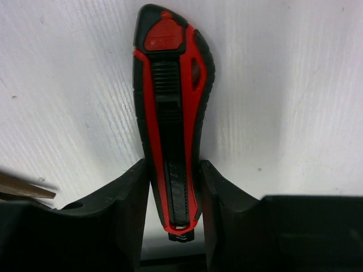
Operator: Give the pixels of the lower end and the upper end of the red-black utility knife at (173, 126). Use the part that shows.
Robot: (178, 242) and (168, 3)
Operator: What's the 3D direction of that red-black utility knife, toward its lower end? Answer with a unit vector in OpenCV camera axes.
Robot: [0.02, 0.90, 0.44]
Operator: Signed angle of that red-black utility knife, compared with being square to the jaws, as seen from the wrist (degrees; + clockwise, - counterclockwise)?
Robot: -1
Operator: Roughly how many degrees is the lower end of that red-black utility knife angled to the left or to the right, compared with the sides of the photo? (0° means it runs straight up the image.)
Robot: 2° right
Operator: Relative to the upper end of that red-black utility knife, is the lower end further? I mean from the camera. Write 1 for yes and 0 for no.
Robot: 1
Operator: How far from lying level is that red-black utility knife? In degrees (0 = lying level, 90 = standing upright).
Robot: 3°
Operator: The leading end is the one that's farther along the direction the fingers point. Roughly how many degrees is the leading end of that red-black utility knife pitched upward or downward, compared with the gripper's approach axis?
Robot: 66° up
